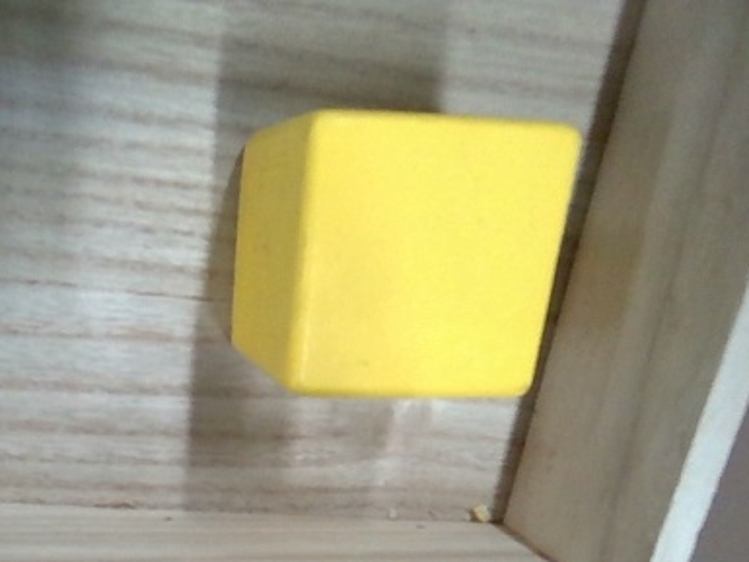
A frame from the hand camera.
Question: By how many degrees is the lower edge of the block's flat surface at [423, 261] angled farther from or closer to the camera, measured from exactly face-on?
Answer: farther by 3 deg

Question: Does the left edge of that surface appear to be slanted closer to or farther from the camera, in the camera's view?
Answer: closer

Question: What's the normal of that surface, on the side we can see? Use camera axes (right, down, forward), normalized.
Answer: x=0.37, y=0.06, z=-0.93

